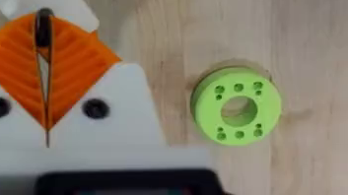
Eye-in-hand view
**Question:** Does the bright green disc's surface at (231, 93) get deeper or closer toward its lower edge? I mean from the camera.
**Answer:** Deeper

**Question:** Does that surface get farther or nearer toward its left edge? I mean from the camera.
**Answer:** Nearer

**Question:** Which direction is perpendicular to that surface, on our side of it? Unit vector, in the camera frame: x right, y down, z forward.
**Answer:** x=0.27, y=0.45, z=-0.85

